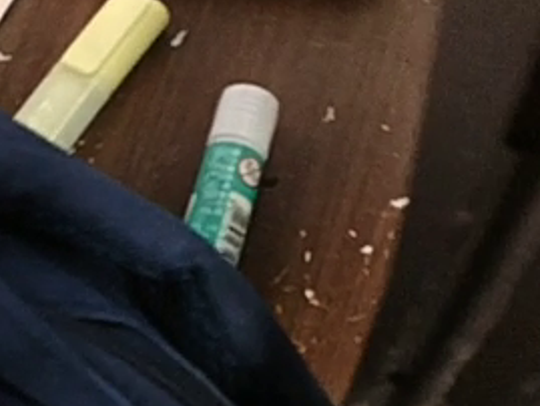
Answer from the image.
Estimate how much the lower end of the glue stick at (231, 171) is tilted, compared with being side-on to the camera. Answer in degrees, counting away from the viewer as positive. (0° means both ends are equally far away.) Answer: -31
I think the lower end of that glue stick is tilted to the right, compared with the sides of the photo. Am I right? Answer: no
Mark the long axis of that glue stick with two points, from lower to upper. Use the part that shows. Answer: (206, 258) and (255, 84)
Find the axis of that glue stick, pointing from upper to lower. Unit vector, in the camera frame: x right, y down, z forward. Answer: [-0.21, 0.85, -0.47]
